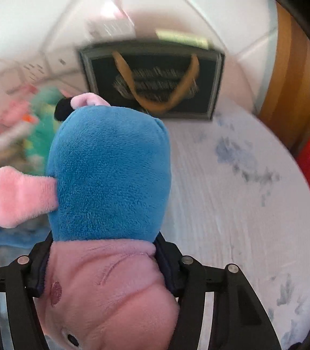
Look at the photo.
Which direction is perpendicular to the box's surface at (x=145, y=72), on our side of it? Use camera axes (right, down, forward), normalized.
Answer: [0.08, 0.79, -0.60]
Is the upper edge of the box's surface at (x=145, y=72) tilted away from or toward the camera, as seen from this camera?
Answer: Toward the camera.
